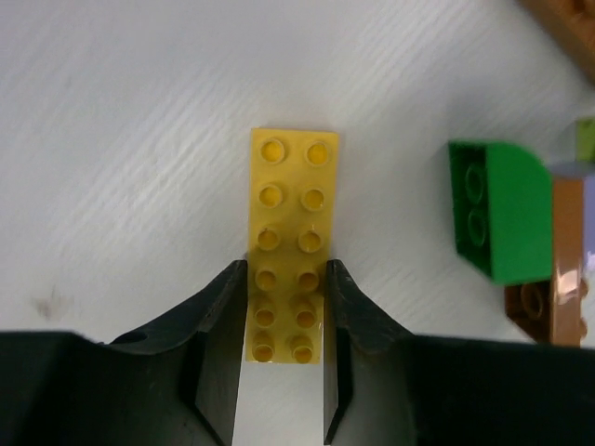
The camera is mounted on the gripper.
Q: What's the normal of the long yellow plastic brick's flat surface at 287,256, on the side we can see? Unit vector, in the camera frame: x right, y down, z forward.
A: [-0.02, 0.22, -0.98]
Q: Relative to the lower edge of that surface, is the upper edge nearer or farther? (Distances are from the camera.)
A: Nearer.
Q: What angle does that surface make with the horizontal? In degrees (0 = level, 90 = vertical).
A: 1°.
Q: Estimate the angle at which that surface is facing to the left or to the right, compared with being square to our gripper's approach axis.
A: 2° to the left.
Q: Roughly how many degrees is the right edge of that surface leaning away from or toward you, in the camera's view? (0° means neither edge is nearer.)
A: 3° toward me.
